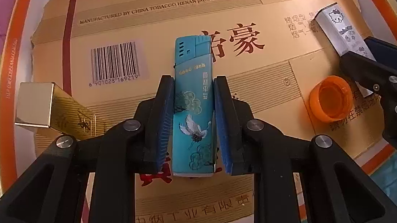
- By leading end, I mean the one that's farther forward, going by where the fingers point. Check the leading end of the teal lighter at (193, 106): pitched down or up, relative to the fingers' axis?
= Up.
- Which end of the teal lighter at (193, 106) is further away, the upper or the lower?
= Upper.
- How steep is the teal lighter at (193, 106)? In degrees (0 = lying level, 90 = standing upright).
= 6°.
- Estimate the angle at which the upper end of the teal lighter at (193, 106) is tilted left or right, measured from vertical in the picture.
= 0°.
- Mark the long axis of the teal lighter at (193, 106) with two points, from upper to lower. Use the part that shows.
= (193, 35) and (193, 176)
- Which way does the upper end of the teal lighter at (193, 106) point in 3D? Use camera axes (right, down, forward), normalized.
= (0.00, -0.99, 0.13)
